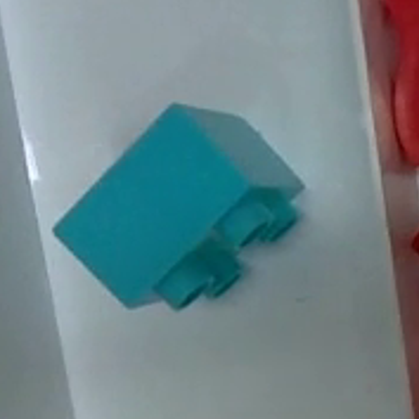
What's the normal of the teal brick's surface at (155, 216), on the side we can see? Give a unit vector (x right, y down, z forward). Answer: [-0.36, 0.03, -0.93]
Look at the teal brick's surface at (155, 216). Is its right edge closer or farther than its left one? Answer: closer
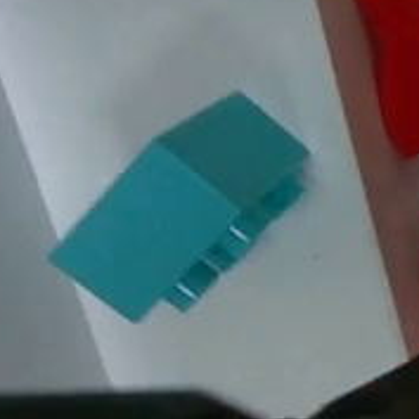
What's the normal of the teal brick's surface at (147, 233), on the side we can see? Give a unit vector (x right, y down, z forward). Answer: [-0.38, 0.37, -0.85]
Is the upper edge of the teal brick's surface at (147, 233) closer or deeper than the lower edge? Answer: closer
